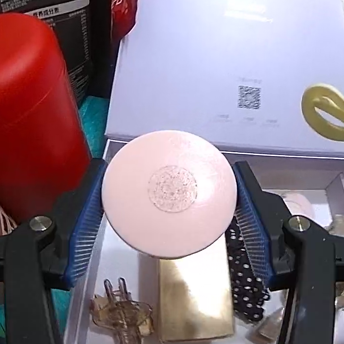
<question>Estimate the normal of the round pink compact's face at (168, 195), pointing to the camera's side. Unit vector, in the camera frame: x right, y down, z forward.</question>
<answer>x=0.06, y=-0.31, z=-0.95</answer>
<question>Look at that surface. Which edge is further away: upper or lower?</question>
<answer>upper</answer>
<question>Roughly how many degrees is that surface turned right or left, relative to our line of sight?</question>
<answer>3 deg right</answer>
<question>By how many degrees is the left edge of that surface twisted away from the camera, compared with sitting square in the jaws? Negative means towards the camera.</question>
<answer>-2</answer>
